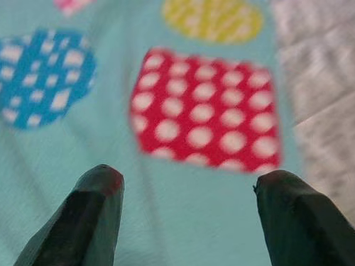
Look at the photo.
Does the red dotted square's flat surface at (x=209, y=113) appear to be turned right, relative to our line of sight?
Yes.
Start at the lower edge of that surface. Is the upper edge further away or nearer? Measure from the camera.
Further away.
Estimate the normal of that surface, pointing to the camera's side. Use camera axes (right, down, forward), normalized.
x=0.17, y=-0.67, z=-0.72
